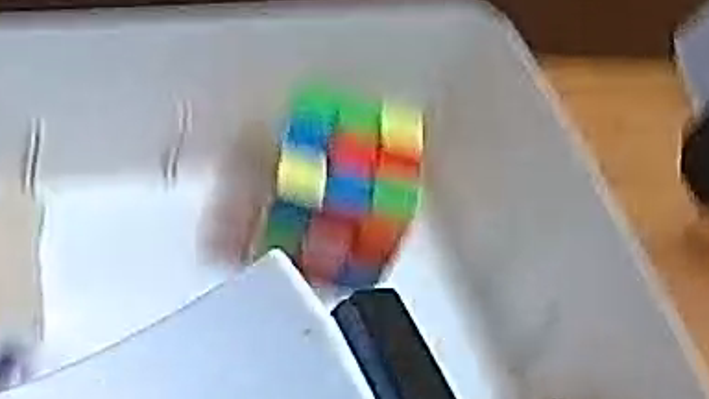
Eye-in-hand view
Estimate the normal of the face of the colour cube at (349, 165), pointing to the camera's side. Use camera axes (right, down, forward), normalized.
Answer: [0.30, -0.58, -0.76]
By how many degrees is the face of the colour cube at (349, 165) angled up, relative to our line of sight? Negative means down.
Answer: 39
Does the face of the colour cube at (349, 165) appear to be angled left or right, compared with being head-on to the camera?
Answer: Right
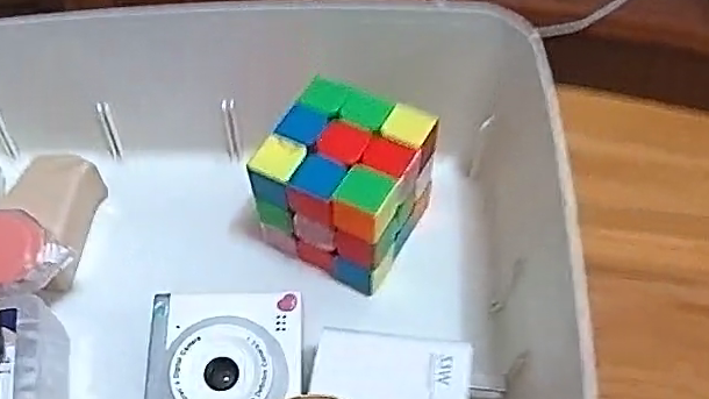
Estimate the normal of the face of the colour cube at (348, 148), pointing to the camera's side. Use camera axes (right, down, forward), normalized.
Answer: [-0.02, -0.60, -0.80]
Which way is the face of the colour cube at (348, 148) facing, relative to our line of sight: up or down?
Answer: Up
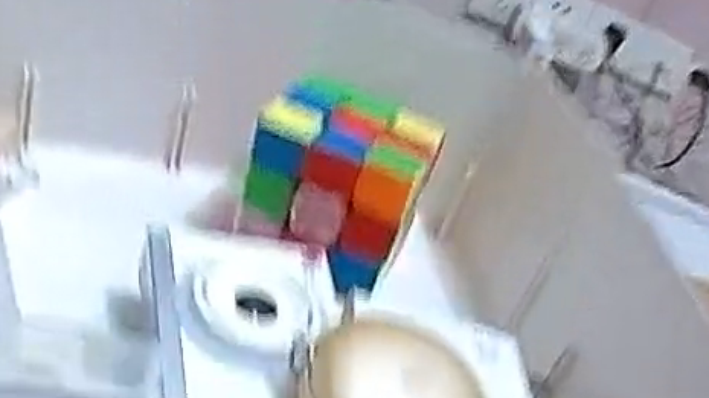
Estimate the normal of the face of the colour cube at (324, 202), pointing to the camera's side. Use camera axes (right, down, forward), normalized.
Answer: [-0.25, 0.37, -0.90]
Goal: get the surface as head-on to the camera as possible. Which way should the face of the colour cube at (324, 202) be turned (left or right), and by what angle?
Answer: Turn it right by 17 degrees
